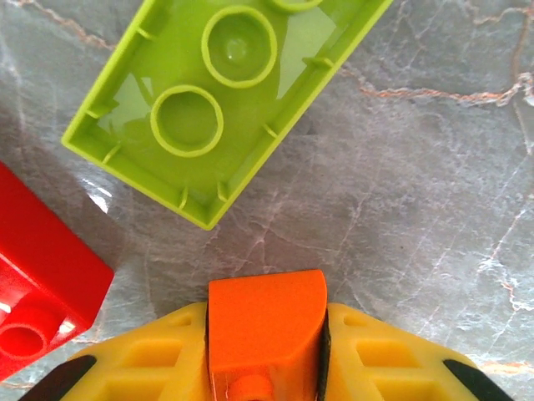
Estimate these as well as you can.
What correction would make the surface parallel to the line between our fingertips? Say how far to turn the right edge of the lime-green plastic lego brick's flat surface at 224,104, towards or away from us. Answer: turn it 10 deg towards us
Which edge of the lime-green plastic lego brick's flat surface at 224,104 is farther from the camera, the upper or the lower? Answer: the lower edge
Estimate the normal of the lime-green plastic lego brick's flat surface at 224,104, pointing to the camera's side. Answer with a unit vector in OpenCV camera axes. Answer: x=0.16, y=0.42, z=-0.89
